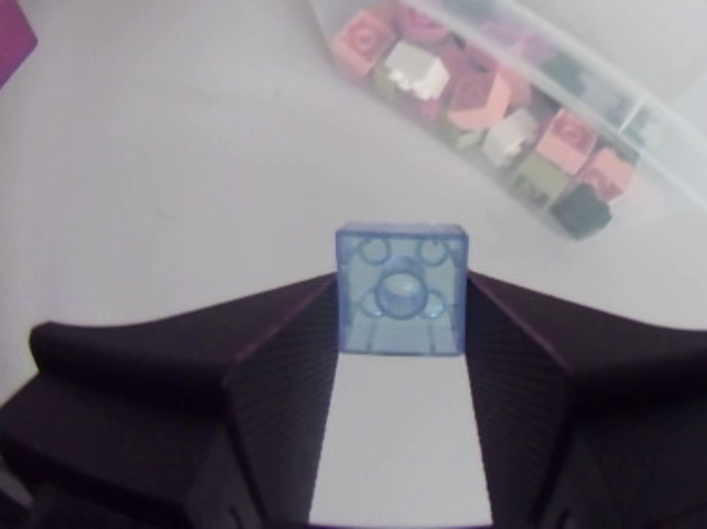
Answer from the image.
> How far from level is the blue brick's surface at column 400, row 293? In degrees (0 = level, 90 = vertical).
19 deg
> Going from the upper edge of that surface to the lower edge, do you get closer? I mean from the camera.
no
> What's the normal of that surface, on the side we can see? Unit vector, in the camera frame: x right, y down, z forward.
(-0.16, 0.15, -0.98)
